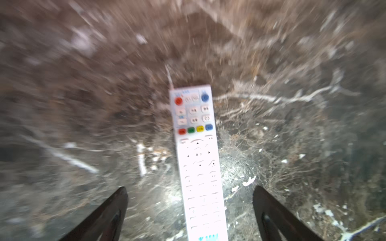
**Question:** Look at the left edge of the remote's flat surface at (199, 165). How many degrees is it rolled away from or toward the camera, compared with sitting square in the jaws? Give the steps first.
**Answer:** Normal (right, down, forward): (0.16, 0.07, -0.99)
Line between the fingertips: (1.00, 0.00, 0.04)
Result: Toward the camera by 7 degrees.

